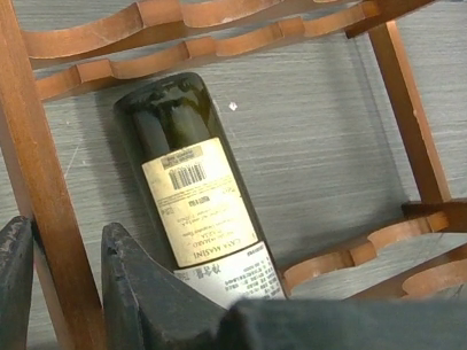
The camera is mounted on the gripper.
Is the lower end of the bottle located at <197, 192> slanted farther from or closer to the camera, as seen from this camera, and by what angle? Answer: 3° farther from the camera.
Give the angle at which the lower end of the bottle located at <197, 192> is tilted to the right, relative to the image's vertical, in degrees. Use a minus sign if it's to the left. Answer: 19
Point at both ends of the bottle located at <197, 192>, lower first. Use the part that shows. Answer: <237, 312> and <158, 80>
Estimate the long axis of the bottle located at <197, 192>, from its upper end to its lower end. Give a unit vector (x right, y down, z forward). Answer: x=0.31, y=0.95, z=0.04
